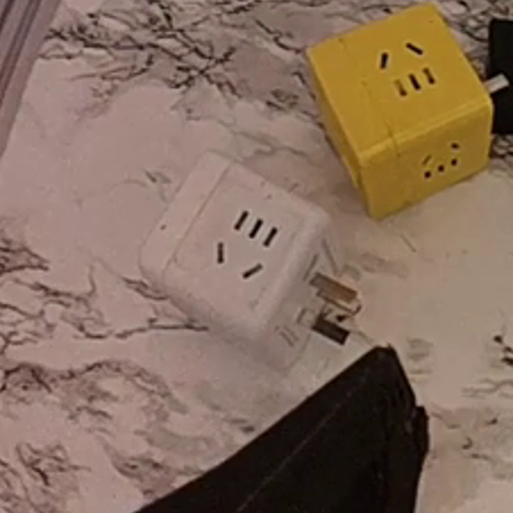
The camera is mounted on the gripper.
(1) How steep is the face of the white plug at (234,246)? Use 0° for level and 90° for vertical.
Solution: 2 degrees
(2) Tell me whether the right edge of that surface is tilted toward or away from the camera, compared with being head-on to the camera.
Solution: Toward the camera
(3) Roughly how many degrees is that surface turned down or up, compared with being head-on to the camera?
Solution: 19 degrees up
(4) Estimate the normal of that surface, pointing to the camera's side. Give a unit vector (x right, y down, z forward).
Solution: x=-0.20, y=-0.31, z=-0.93
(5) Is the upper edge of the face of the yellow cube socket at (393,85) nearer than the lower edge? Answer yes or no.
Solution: No
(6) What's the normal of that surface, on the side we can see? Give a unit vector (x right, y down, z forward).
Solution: x=-0.21, y=-0.30, z=-0.93
